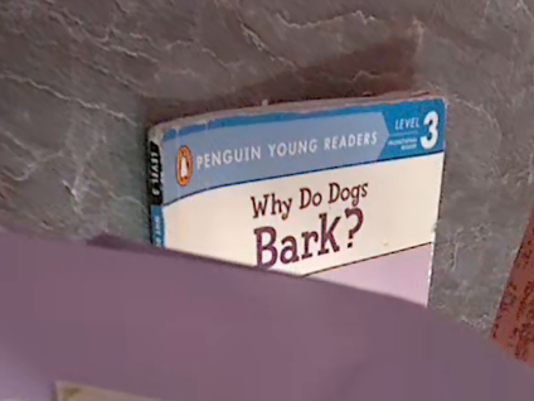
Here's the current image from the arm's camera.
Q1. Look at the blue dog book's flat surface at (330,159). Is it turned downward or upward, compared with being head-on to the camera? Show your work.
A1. Normal (right, down, forward): [0.59, 0.26, -0.77]
Result: Down.

